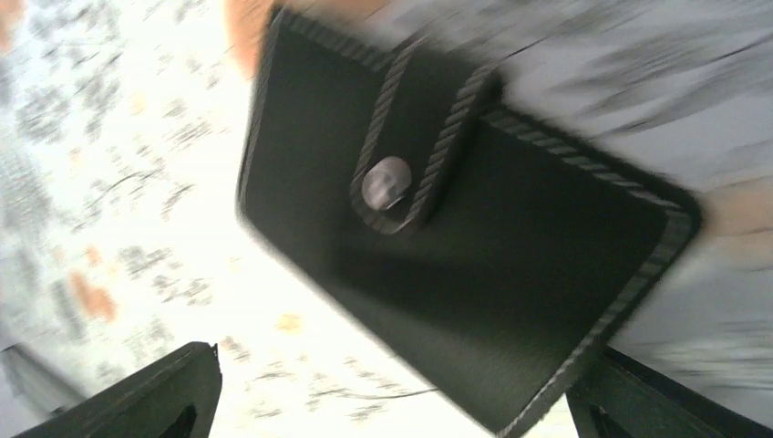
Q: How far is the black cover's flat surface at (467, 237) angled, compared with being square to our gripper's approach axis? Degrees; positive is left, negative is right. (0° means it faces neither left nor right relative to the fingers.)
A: 33
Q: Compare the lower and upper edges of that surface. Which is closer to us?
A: The upper edge.
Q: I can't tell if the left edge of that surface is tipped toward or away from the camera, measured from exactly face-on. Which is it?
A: Away from the camera.
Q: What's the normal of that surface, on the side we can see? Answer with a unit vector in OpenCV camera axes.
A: [-0.58, 0.27, -0.77]
